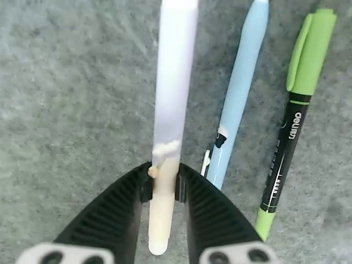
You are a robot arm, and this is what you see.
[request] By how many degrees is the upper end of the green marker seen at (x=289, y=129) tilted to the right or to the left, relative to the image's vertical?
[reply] To the right by 15 degrees
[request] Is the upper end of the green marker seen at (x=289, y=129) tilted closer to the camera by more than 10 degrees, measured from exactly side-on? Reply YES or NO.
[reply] YES
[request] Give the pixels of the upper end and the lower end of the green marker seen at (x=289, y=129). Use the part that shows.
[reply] (x=320, y=8) and (x=260, y=238)
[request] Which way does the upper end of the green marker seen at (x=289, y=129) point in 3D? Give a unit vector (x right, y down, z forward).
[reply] x=0.08, y=-0.93, z=-0.36
